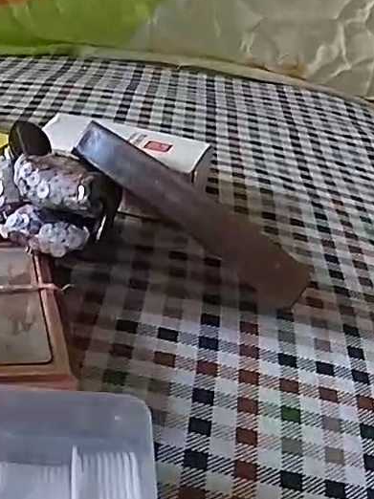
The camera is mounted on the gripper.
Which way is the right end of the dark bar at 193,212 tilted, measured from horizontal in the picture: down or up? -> down
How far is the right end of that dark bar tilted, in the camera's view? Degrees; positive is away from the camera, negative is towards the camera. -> -14
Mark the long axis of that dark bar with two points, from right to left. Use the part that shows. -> 301,297 and 81,134
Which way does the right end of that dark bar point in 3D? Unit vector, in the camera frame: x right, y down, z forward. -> [0.78, 0.59, -0.20]
